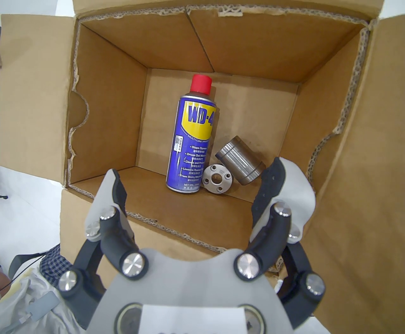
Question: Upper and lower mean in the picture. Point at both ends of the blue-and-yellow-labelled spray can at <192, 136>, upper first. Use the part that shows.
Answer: <202, 74> and <183, 193>

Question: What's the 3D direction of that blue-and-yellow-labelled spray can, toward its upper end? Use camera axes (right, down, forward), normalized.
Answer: (0.17, -0.96, -0.24)

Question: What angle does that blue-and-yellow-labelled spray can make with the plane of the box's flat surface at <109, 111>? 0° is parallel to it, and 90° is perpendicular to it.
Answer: 2°

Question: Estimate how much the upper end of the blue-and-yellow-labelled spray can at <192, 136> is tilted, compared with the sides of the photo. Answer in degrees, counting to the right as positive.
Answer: 9

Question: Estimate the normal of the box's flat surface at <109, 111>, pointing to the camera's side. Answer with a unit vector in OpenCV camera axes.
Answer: (0.94, 0.26, -0.22)

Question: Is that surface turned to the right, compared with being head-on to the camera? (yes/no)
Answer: yes

